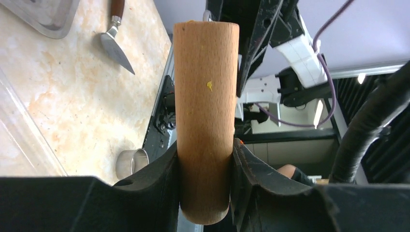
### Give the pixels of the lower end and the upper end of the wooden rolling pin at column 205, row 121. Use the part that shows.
column 203, row 224 and column 208, row 21

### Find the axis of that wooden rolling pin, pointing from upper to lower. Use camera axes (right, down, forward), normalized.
(-0.02, 0.96, 0.28)

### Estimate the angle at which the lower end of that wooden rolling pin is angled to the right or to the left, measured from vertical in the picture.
to the left by 2°

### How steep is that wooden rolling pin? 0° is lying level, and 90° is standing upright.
10°

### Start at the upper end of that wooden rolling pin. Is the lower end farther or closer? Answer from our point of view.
farther

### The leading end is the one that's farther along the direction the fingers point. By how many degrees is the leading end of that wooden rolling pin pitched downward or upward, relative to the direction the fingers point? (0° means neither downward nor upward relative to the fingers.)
upward by 56°

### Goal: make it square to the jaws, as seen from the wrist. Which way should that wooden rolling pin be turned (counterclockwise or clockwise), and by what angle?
turn it counterclockwise by 2°

